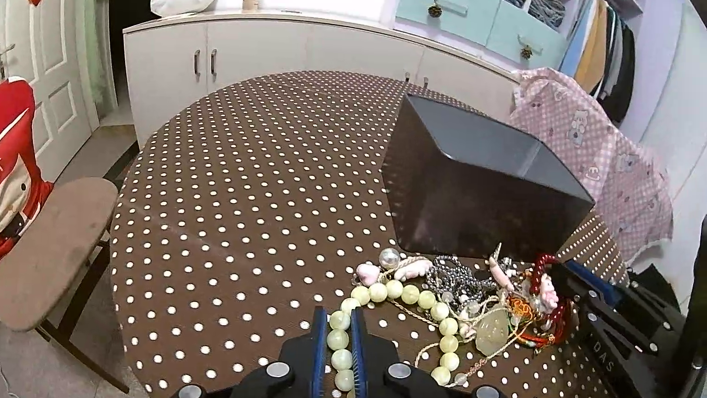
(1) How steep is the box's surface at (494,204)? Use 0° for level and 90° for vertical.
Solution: 89 deg
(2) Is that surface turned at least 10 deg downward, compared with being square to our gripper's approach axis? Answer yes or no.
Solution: yes
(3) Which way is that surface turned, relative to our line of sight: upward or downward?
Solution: down
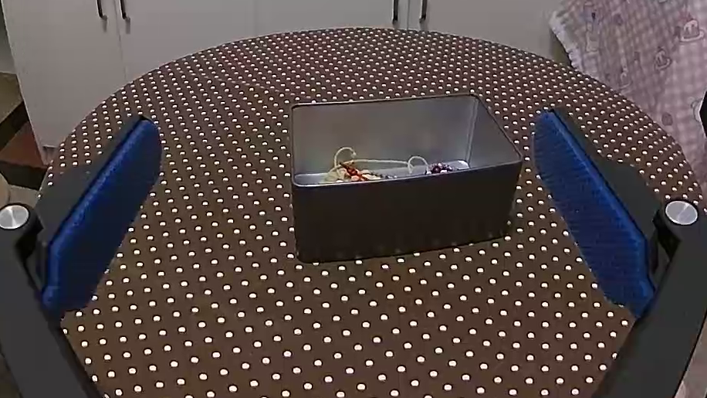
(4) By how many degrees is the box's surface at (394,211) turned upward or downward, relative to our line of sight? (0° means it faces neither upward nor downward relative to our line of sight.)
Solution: 43 deg down
